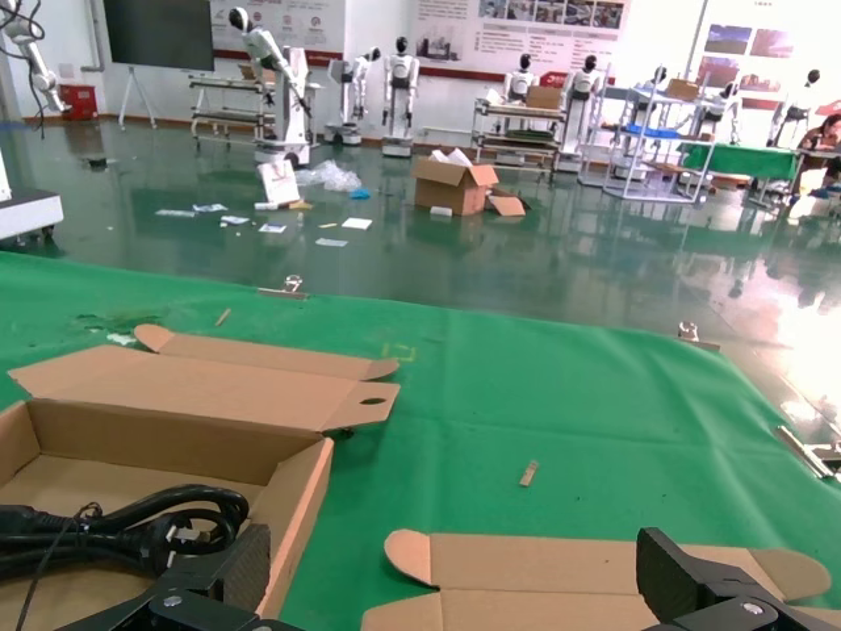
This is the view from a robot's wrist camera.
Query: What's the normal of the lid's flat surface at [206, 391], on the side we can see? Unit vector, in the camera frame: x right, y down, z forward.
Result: (0.12, -0.99, -0.10)
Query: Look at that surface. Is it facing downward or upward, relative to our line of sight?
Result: Up
